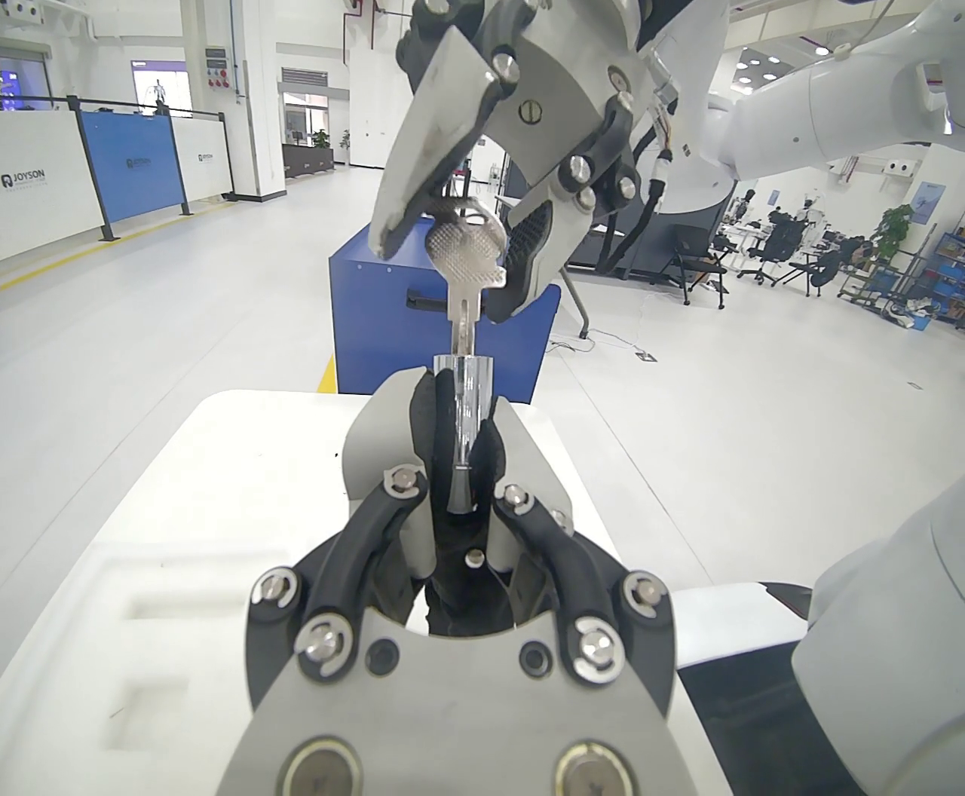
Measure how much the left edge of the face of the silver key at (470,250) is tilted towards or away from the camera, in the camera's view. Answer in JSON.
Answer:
{"direction": "towards", "degrees": 5}
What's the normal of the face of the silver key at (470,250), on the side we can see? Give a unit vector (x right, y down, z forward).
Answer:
x=0.12, y=0.24, z=-0.96
